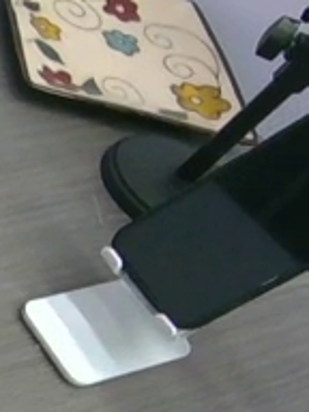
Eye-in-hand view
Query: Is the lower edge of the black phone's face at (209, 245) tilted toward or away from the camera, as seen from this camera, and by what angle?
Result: 5° toward.
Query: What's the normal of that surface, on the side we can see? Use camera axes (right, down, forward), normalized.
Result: x=-0.04, y=-0.12, z=-0.99
